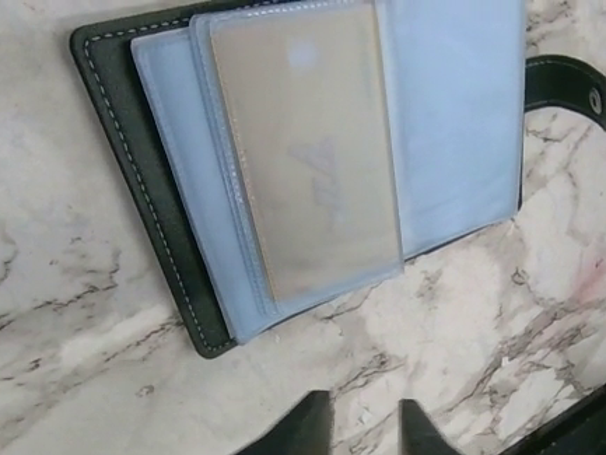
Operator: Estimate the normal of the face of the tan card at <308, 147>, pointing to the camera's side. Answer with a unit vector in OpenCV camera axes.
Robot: (0.45, 0.24, -0.86)
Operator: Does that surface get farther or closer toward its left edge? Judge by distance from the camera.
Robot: closer
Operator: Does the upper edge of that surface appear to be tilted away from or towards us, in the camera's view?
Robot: towards
